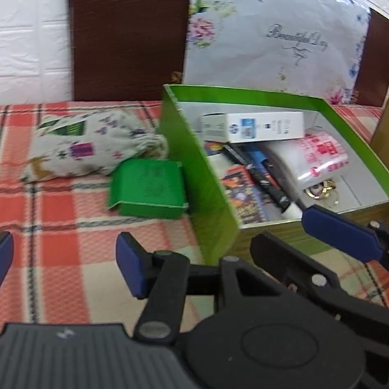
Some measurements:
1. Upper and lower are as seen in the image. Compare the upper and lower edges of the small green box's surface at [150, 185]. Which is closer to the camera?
the lower edge
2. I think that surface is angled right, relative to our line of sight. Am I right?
yes
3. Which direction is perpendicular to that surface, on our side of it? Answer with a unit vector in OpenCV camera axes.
x=0.25, y=-0.63, z=-0.73
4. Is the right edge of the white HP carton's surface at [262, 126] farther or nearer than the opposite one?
farther
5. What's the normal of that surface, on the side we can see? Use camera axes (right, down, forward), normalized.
x=0.37, y=0.19, z=-0.91
